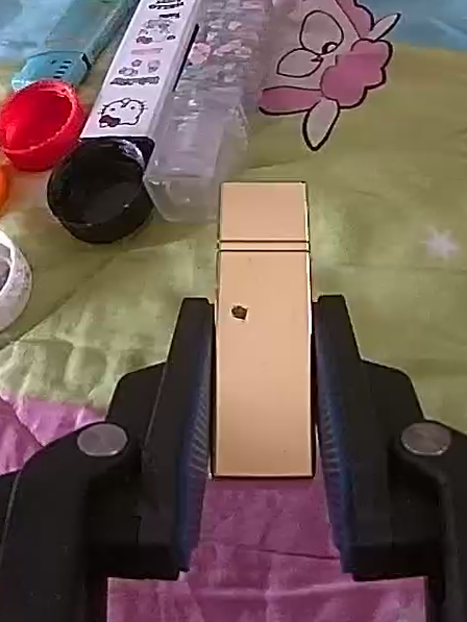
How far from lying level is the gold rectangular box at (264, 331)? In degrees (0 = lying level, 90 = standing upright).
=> 5°
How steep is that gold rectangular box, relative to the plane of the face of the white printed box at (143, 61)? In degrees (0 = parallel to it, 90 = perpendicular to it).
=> 5°
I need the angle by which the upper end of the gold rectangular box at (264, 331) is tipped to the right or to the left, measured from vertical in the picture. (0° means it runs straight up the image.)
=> left by 1°
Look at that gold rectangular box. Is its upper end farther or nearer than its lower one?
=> farther
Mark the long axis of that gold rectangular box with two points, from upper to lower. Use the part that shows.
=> (262, 181) and (266, 480)
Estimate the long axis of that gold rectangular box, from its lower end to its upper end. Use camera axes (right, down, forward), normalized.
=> [0.01, -0.94, 0.35]
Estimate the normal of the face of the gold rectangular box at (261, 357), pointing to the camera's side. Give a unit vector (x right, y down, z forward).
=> [-0.10, -0.34, -0.93]
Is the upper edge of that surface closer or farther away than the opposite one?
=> farther away
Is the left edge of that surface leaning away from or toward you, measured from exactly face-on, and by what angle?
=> away by 4°
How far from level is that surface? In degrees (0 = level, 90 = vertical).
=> 9°
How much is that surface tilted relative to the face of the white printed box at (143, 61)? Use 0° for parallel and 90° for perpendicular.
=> 10°
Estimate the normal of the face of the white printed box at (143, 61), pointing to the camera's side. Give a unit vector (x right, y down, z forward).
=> [-0.23, -0.43, -0.87]
